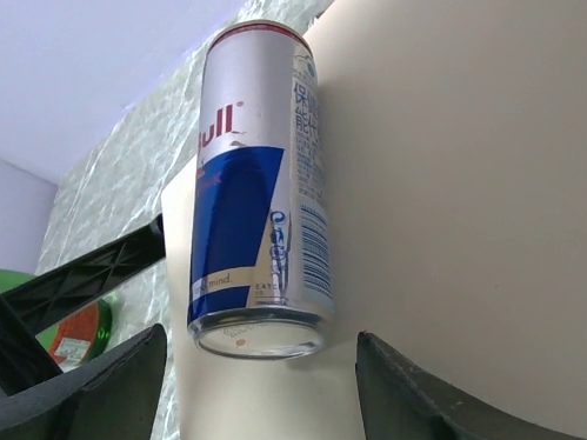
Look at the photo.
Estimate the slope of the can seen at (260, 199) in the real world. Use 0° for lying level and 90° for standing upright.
2°

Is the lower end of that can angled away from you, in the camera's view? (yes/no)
No

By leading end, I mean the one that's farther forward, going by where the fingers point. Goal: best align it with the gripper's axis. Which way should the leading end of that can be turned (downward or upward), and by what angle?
Turn it downward by 18°

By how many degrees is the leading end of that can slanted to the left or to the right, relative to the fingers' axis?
To the left by 2°

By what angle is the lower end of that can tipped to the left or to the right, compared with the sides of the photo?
To the right by 1°

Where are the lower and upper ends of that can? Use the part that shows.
(262, 358) and (258, 20)

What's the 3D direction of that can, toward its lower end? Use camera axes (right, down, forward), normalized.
x=0.04, y=0.87, z=-0.50

